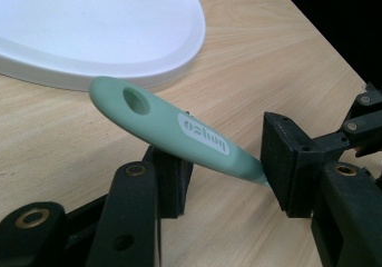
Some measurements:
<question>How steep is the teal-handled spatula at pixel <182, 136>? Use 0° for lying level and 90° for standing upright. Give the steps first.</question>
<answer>Ends: right <269, 181>; left <88, 87>
Axis, left to right (right, down, forward): x=0.76, y=0.41, z=0.50
Up: x=0.46, y=-0.49, z=-0.74
Result: 13°</answer>
